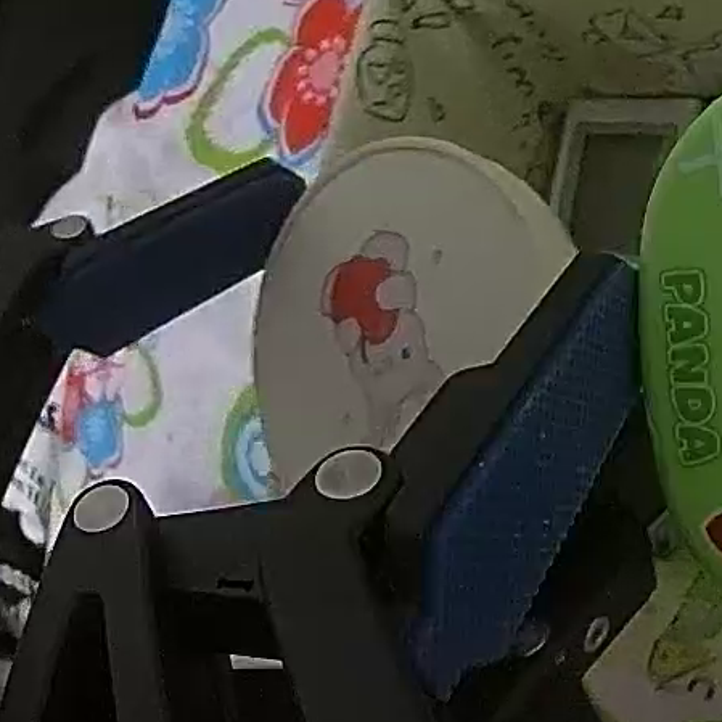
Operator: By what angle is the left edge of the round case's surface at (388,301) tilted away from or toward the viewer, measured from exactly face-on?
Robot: 40 degrees away
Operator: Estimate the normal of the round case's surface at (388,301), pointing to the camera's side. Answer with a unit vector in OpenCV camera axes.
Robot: x=-0.66, y=-0.04, z=-0.75
